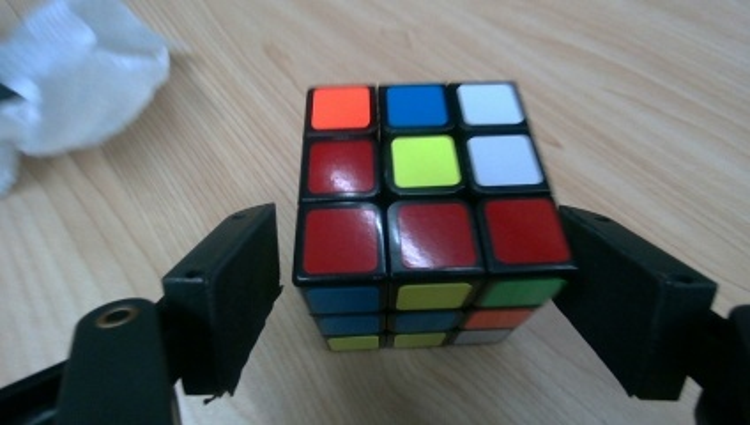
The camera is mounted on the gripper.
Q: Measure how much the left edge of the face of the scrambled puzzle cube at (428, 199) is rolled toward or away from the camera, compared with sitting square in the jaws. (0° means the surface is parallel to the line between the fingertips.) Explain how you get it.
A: Normal (right, down, forward): [-0.01, -0.49, -0.87]
Line between the fingertips: [1.00, 0.01, 0.01]
Result: 1° away from the camera
